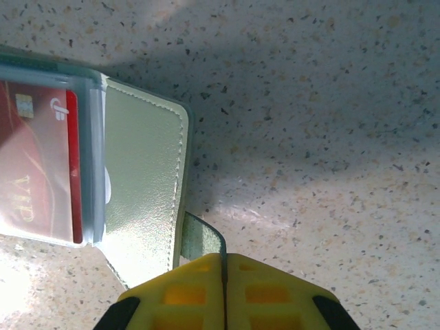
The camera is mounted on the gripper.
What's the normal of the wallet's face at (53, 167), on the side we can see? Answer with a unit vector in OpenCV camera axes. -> [-0.10, 0.32, -0.94]
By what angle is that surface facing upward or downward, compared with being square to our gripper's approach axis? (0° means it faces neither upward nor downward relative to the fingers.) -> upward by 7°
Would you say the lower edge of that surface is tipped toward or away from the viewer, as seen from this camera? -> away from the viewer
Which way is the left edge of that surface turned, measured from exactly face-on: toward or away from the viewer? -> away from the viewer
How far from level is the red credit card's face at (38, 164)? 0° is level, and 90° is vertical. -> 2°
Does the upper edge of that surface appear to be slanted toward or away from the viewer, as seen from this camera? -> toward the viewer
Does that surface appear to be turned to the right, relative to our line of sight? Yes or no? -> no
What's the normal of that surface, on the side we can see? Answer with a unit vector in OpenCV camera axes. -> [-0.14, 0.32, -0.94]
